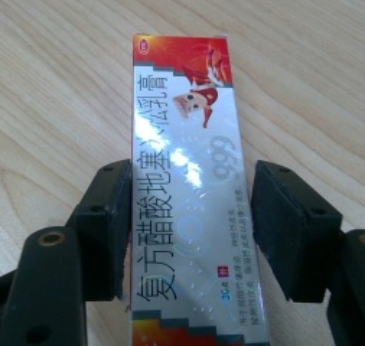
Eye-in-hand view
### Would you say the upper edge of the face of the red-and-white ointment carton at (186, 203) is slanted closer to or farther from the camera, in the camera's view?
farther

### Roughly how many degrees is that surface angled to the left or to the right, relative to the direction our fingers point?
right by 3 degrees

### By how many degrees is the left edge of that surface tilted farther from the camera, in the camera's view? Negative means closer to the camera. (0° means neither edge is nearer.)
-8

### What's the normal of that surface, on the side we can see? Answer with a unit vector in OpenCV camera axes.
(0.11, -0.39, -0.91)

